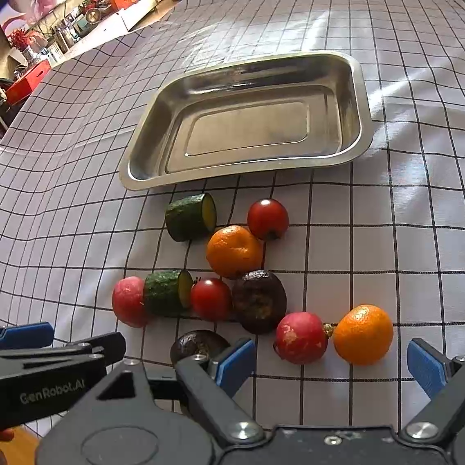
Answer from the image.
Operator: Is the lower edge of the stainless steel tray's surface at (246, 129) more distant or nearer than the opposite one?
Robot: nearer
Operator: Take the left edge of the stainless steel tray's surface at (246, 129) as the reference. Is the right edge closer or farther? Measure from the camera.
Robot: closer
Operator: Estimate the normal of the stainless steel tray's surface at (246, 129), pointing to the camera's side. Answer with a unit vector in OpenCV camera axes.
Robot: (-0.32, -0.42, -0.85)
